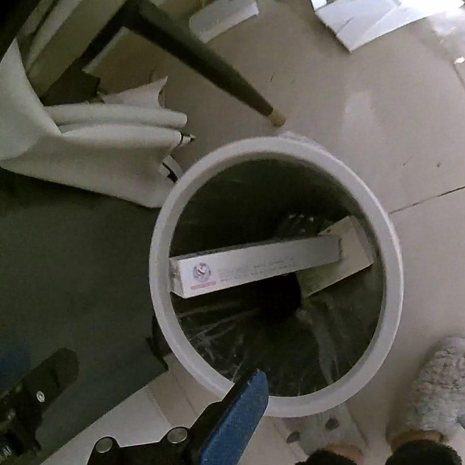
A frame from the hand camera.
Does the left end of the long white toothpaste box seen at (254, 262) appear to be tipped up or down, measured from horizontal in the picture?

Down

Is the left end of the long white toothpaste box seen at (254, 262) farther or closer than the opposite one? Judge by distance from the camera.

Closer

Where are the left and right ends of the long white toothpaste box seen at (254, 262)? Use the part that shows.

(169, 281) and (340, 246)

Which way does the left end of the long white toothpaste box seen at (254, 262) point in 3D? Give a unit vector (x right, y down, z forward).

(-0.91, 0.10, -0.41)

